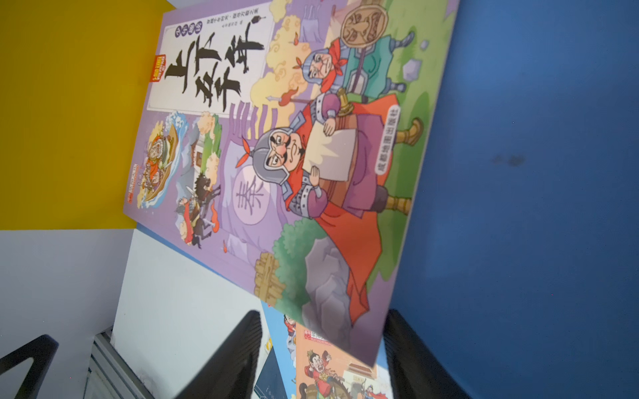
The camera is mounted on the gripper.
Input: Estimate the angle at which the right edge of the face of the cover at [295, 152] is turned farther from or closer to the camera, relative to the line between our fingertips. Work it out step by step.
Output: Normal (right, down, forward): [-0.47, -0.10, -0.88]
Line between the fingertips: [1.00, 0.01, 0.00]
Result: Closer by 28°
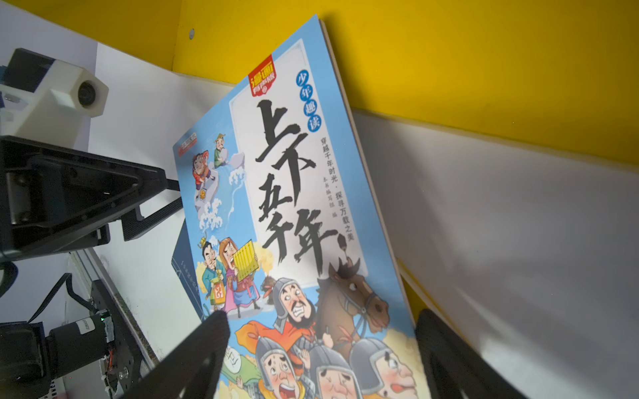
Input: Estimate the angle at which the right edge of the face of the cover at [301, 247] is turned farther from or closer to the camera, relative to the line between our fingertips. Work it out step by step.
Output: Normal (right, down, forward): [-0.53, 0.02, -0.85]
Line between the fingertips: [1.00, 0.01, 0.00]
Result: Closer by 32°
